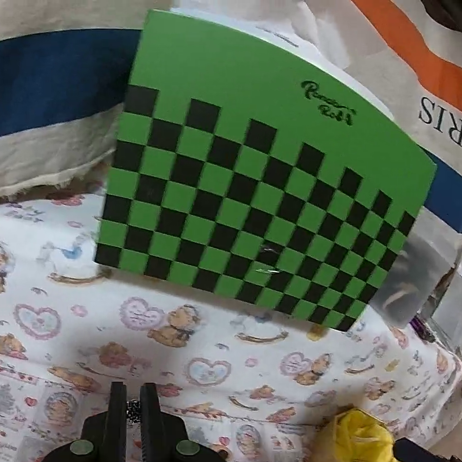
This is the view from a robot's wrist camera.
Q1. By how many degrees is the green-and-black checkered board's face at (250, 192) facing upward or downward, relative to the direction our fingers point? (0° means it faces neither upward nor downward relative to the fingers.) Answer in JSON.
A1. {"direction": "down", "degrees": 25}

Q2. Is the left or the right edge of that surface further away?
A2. Right

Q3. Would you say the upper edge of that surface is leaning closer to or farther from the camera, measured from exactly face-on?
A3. Closer

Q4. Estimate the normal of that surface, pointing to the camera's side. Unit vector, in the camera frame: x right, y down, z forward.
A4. (0.18, 0.39, -0.90)

